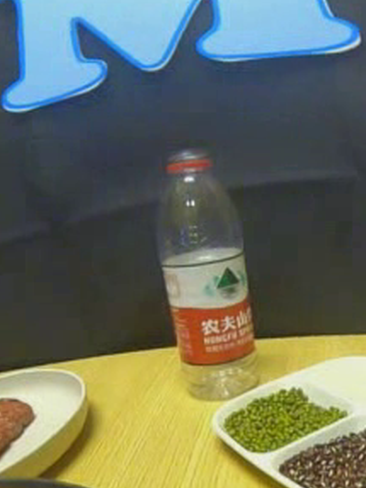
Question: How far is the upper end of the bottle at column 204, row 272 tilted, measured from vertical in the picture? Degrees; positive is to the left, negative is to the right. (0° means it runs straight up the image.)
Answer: 9

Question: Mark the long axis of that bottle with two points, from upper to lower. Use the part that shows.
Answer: column 185, row 150 and column 225, row 398

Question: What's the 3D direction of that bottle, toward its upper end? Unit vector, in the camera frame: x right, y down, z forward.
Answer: (-0.16, -0.99, 0.01)

